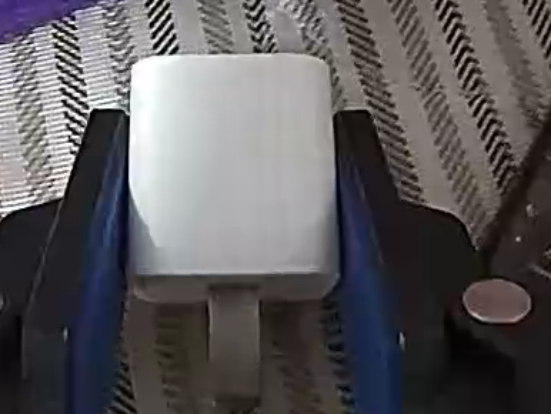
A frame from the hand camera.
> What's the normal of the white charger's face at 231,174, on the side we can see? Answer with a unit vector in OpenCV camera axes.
x=0.12, y=-0.20, z=-0.97
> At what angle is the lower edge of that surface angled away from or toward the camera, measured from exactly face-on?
toward the camera by 13 degrees
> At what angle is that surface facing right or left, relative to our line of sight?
right by 4 degrees
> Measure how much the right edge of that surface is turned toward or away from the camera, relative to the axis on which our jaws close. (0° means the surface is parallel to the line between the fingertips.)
away from the camera by 3 degrees
